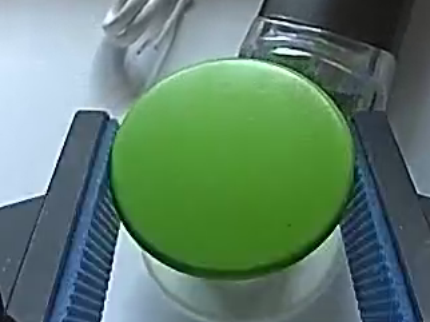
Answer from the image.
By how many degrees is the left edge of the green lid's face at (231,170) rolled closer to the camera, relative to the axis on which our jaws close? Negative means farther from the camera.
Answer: -6
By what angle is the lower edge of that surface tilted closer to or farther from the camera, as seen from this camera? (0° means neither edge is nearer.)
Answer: 22° closer.
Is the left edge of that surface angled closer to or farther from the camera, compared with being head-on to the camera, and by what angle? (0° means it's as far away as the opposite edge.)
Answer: 6° farther.
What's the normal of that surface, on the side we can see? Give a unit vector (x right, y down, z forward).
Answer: [-0.11, -0.39, -0.91]
